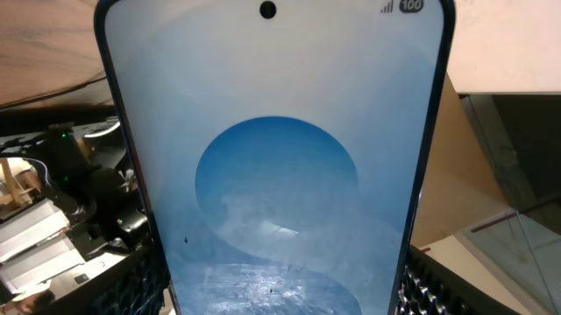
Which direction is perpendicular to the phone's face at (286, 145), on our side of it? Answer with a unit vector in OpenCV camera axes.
[-0.05, 0.38, -0.92]

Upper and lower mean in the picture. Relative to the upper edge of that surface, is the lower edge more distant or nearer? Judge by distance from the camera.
more distant

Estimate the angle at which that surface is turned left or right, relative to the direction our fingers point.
left by 2°

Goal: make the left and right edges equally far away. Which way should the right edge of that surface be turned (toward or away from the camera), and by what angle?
turn it away from the camera by 2°

